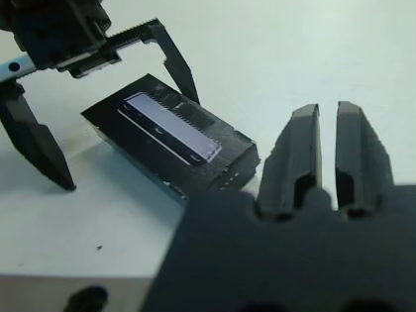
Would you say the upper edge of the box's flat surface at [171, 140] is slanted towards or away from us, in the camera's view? away
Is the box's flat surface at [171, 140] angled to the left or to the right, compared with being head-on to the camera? left
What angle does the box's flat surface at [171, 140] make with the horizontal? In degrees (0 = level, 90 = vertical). 17 degrees
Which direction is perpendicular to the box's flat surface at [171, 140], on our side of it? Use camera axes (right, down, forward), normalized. x=-0.32, y=-0.46, z=-0.83
